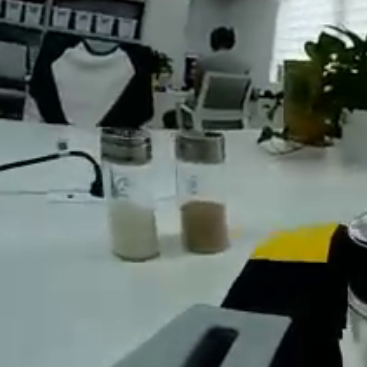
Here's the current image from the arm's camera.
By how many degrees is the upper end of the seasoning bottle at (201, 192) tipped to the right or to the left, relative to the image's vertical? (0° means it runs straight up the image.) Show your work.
Ends: upper (199, 132); lower (207, 252)
Result: 4 deg left
